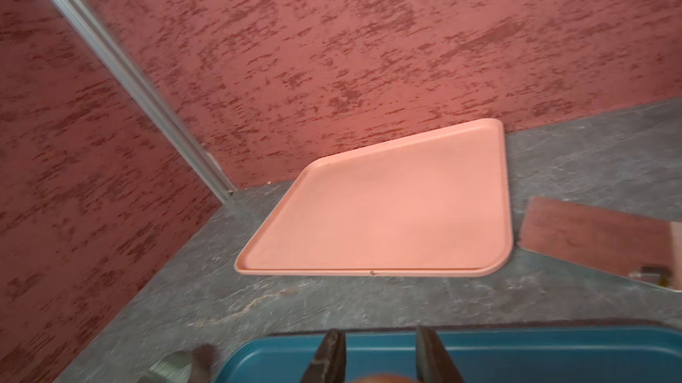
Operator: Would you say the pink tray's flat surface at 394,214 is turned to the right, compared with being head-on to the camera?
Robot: No
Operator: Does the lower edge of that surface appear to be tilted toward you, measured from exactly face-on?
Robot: Yes
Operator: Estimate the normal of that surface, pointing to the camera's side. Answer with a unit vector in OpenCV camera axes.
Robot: (-0.45, -0.75, -0.48)
